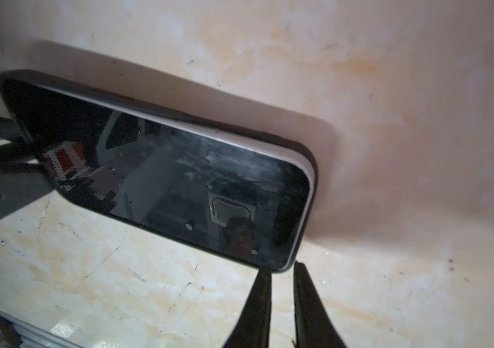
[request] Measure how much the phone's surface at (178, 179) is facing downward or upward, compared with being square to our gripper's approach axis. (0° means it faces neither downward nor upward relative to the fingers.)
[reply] Downward by 2 degrees.
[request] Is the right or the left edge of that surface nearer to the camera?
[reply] The right edge.
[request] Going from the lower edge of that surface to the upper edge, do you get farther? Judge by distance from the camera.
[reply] No.
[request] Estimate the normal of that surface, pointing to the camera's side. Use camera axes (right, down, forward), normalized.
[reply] x=-0.34, y=0.48, z=-0.81
